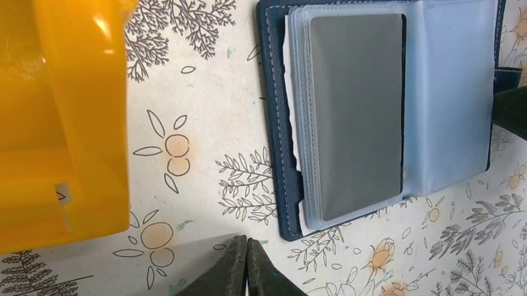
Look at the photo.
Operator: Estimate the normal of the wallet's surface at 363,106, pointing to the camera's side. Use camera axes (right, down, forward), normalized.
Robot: x=0.46, y=0.09, z=-0.89
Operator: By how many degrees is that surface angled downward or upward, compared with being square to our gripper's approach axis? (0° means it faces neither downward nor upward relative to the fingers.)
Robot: upward by 35 degrees
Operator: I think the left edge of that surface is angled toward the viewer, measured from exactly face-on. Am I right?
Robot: yes
